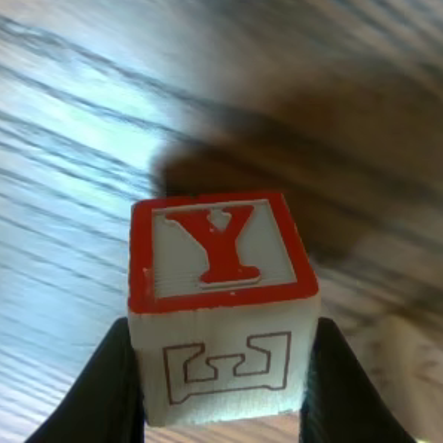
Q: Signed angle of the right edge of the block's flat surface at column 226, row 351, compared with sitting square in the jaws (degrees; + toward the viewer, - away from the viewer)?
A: -5
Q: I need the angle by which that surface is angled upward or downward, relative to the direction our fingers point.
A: 0°.
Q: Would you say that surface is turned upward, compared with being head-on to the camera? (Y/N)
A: N
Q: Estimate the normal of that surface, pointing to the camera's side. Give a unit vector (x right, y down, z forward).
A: (0.10, 0.52, -0.85)
